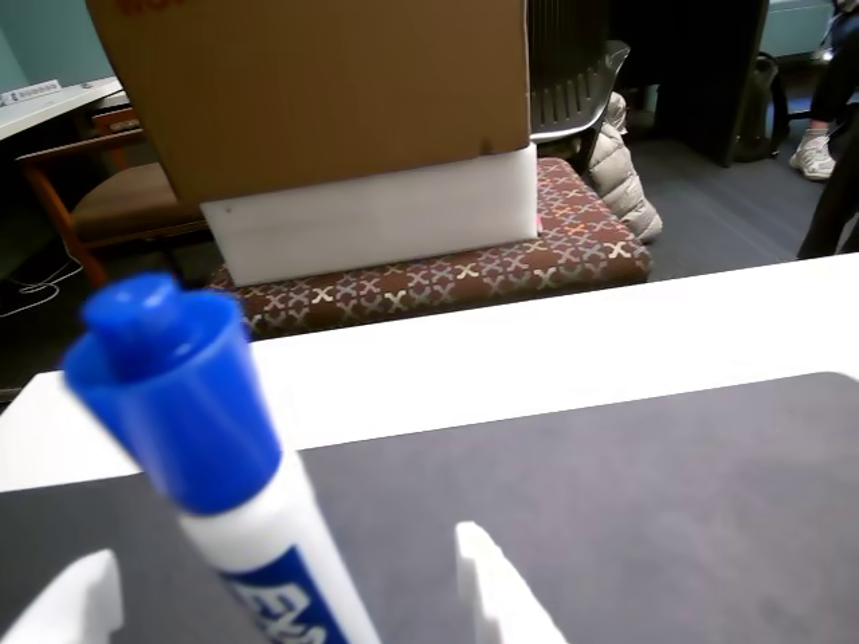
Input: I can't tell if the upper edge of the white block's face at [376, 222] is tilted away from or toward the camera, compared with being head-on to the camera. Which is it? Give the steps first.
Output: Normal (right, down, forward): (0.05, 0.59, -0.81)
Result: Toward the camera
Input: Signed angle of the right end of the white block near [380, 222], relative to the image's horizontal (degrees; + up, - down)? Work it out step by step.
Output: Ends: right [540, 194]; left [213, 250]
Result: 10
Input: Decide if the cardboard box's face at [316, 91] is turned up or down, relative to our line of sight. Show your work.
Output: Normal (right, down, forward): (0.03, 0.58, -0.82)
Result: Down
